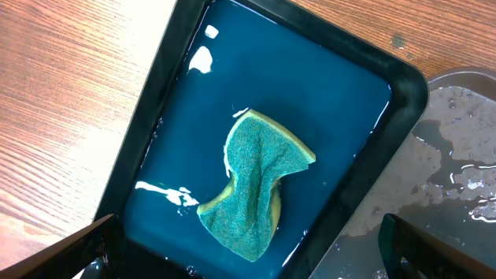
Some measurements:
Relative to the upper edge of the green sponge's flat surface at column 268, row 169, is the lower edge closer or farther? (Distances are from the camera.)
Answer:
Farther.
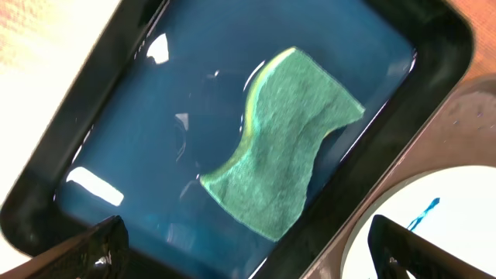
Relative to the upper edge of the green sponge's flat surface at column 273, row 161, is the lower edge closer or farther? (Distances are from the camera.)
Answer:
Farther.
